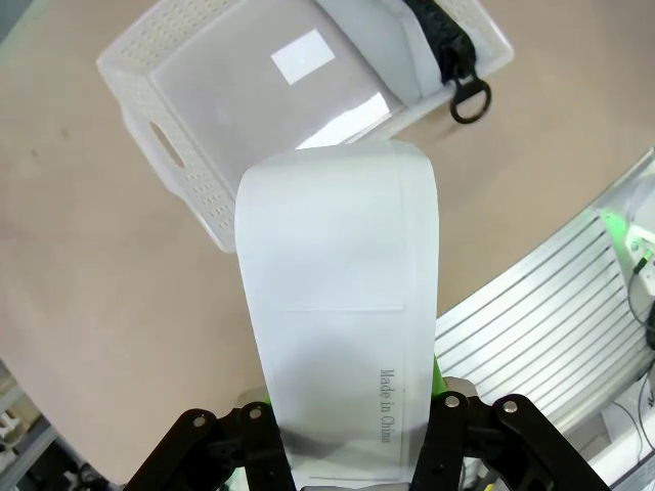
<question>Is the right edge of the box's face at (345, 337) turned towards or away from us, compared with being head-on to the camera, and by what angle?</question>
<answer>towards by 5°</answer>
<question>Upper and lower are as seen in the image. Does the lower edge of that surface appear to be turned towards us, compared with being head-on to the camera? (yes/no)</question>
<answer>no</answer>
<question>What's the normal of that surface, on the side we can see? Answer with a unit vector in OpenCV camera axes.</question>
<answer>[-0.12, 0.30, -0.95]</answer>
